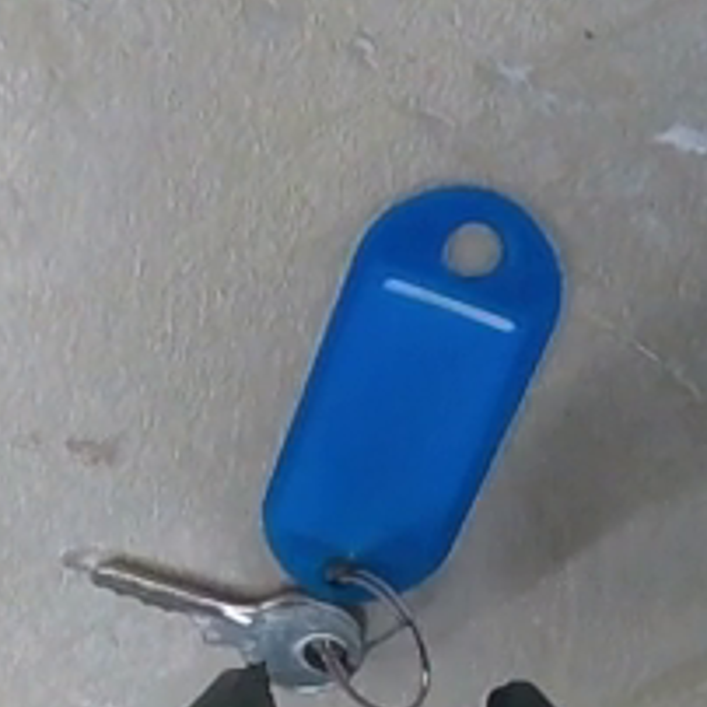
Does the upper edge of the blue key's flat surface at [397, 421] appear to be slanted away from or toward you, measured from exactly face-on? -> toward
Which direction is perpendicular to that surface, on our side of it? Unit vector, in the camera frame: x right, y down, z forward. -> (-0.04, 0.38, -0.92)
